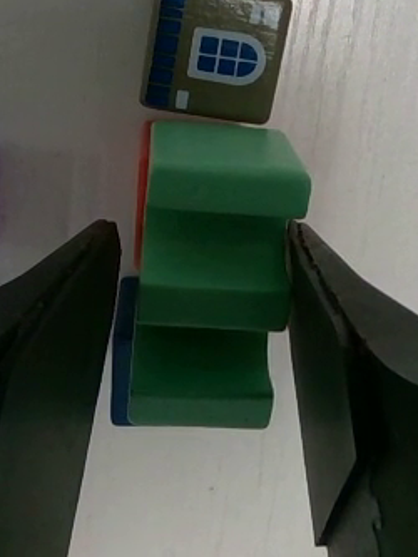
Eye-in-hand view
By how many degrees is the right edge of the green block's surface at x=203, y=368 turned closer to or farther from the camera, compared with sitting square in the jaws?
10 degrees farther.
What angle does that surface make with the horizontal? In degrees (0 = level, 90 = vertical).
58 degrees.
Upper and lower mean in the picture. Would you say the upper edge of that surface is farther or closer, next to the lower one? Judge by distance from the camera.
Farther.
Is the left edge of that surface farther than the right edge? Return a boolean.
False
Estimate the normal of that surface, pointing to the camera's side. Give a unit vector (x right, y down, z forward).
(0.16, -0.48, -0.86)
